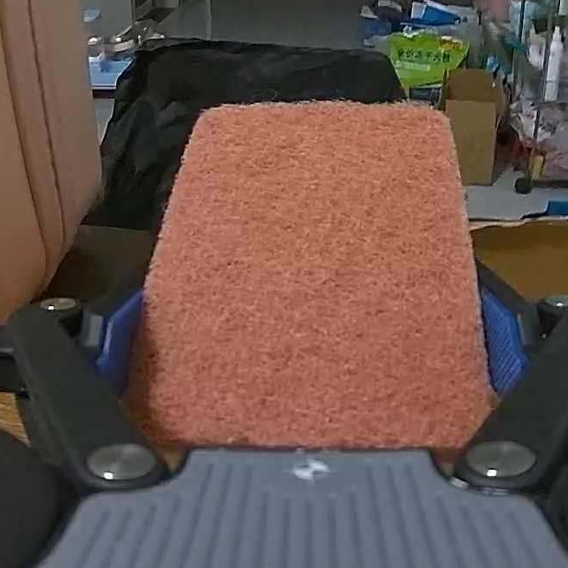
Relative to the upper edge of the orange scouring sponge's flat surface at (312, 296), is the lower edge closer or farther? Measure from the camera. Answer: Closer
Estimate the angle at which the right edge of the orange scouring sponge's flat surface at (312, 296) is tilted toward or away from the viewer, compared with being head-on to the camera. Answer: 2 degrees toward
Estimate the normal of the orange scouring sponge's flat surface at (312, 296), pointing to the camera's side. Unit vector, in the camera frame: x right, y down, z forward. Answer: x=-0.06, y=-0.61, z=-0.79
